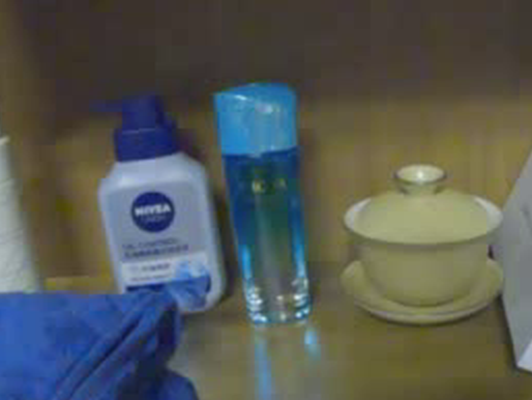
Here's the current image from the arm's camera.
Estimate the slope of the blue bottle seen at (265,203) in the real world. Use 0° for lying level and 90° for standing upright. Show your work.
Ends: lower (280,322); upper (255,83)
Axis, upper to lower (right, down, forward): x=0.09, y=0.93, z=0.35
Up: x=-0.13, y=-0.93, z=-0.34
Result: 88°
